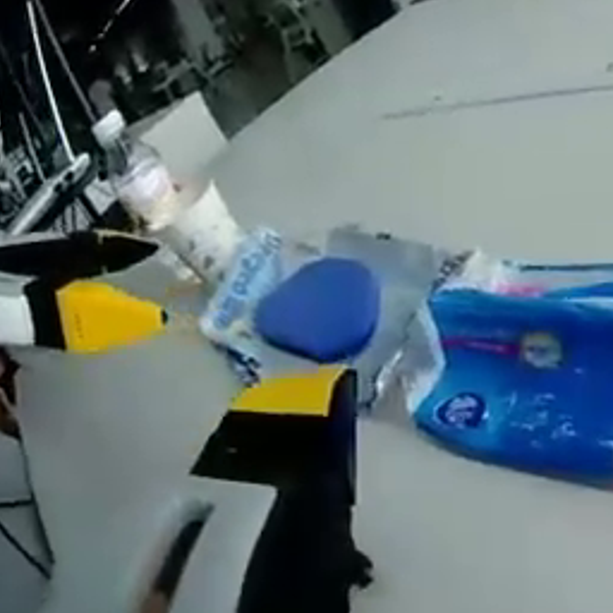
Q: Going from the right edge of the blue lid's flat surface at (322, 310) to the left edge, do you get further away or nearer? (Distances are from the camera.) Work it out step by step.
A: Normal (right, down, forward): [-0.57, -0.63, -0.53]
Result: Further away.
